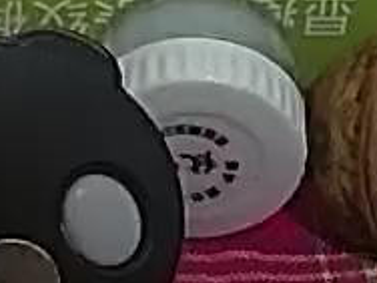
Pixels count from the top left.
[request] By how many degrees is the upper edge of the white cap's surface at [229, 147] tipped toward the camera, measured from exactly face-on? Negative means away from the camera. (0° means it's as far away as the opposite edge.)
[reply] 40
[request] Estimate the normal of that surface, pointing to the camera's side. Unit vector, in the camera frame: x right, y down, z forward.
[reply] x=-0.01, y=0.64, z=-0.76
